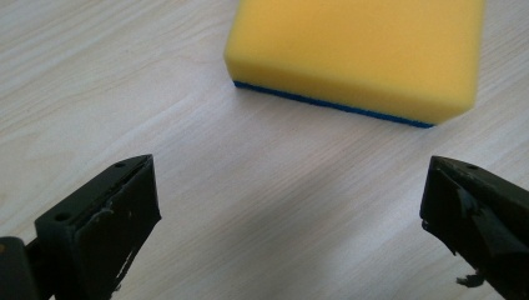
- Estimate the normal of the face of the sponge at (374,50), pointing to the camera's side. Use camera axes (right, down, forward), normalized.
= (-0.01, -0.16, -0.99)
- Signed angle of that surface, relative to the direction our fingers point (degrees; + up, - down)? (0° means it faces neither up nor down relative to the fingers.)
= 27
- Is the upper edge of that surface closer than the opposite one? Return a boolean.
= False
